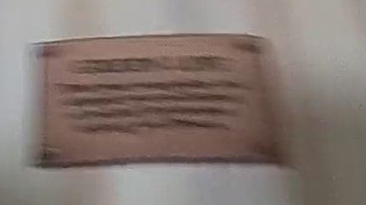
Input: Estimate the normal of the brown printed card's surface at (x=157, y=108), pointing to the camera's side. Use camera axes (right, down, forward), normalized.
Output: [0.03, -0.57, -0.82]
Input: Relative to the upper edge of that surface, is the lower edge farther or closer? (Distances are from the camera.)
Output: Closer
